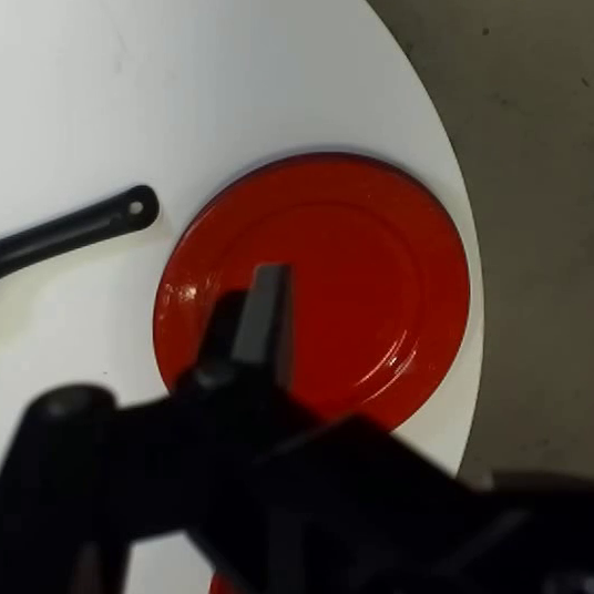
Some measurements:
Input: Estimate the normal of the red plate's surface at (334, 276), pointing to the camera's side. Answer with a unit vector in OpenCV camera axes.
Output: [-0.01, 0.22, -0.97]
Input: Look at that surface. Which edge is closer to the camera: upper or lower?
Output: the upper edge
